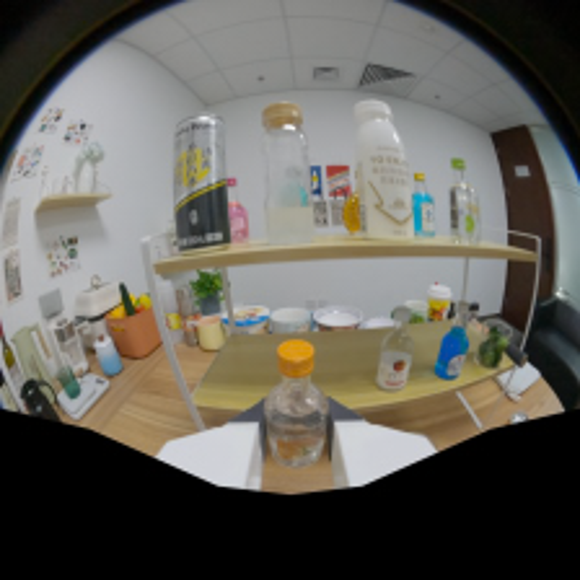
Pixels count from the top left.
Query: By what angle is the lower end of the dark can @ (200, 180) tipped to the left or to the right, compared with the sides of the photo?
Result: 0°
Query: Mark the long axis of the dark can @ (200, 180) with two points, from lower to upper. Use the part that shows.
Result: (203, 246) and (203, 115)
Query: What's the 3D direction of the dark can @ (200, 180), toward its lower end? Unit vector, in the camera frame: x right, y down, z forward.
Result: (0.04, 0.97, 0.25)
